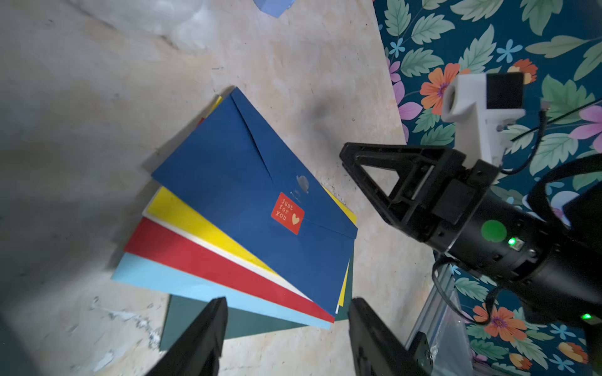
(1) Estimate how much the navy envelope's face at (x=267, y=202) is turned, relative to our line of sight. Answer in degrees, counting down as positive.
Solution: -5
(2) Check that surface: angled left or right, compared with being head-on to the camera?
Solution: Right.
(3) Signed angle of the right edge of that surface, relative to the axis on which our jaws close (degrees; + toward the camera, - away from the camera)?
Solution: -40
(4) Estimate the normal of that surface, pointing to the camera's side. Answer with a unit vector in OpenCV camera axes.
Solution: [0.67, -0.13, -0.73]
